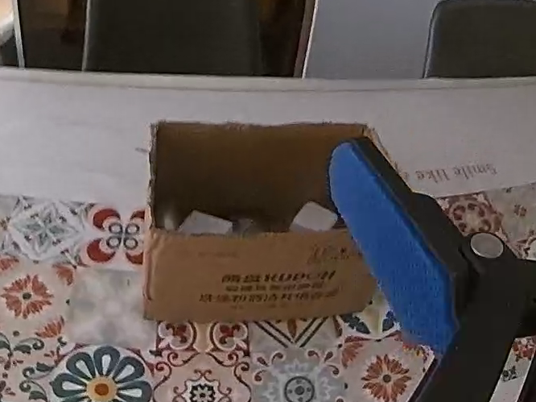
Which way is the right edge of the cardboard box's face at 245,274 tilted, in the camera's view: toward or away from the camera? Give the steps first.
Normal (right, down, forward): [0.13, 0.74, -0.66]
Result: Away from the camera.
